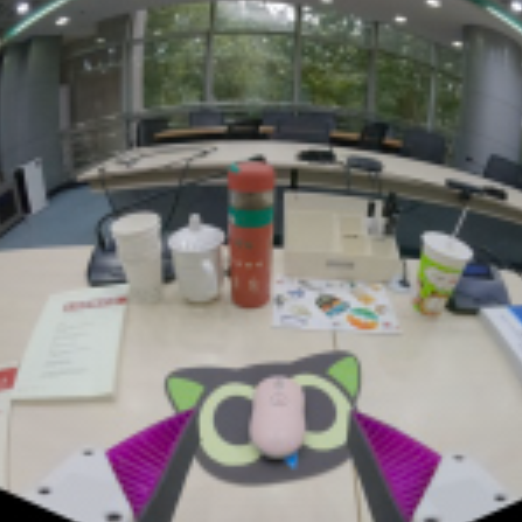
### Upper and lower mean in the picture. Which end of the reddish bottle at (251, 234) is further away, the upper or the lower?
the lower end

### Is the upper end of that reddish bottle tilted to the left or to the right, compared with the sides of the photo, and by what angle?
to the right by 1°

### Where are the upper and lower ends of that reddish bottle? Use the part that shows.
(252, 162) and (251, 306)

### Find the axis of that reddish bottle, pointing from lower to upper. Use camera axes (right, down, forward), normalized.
[0.02, -0.90, -0.43]

